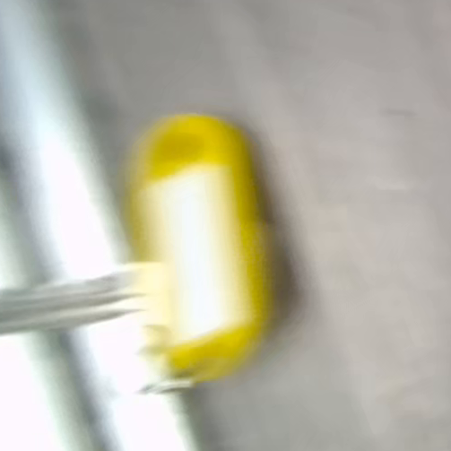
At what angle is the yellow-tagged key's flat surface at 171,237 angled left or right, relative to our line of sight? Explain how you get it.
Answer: Normal (right, down, forward): (-0.58, -0.02, -0.81)
Result: 39 degrees left.
